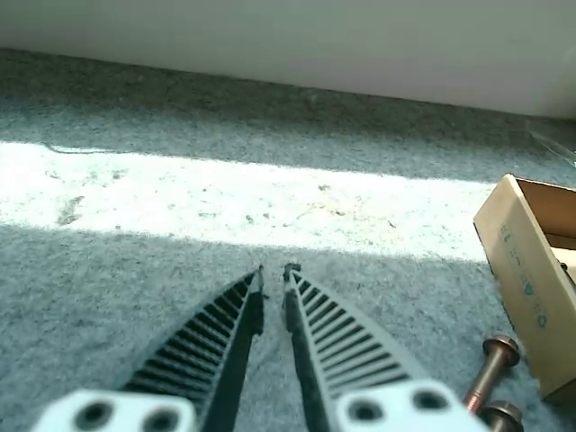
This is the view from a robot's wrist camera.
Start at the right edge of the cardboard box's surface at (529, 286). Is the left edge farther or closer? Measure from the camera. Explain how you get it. Normal (right, down, forward): x=-0.98, y=-0.18, z=-0.08
Result: Farther
